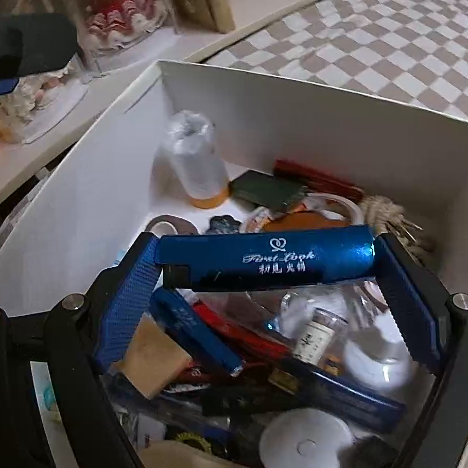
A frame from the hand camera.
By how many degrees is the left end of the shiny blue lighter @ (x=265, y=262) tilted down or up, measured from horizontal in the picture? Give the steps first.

Ends: left (x=154, y=265); right (x=374, y=250)
Result: down by 4°

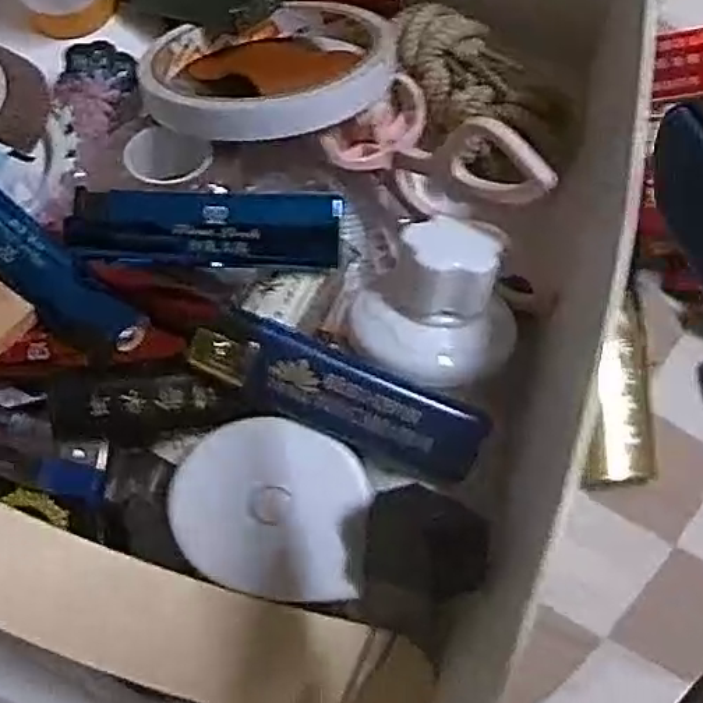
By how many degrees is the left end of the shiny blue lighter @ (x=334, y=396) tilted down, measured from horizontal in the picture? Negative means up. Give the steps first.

Ends: left (x=196, y=326); right (x=476, y=457)
Result: -25

